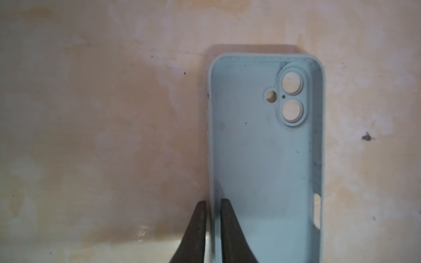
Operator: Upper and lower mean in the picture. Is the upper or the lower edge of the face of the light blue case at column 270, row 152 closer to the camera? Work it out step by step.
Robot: Normal (right, down, forward): (0.10, 0.07, -0.99)
Result: upper
